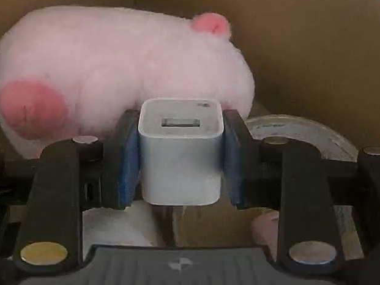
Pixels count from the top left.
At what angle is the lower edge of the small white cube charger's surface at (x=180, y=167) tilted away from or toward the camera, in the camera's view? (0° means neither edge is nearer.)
27° away from the camera

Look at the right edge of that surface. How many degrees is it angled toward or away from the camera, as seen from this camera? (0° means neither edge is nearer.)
1° away from the camera

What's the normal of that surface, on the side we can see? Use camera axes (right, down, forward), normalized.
x=0.04, y=0.40, z=-0.92

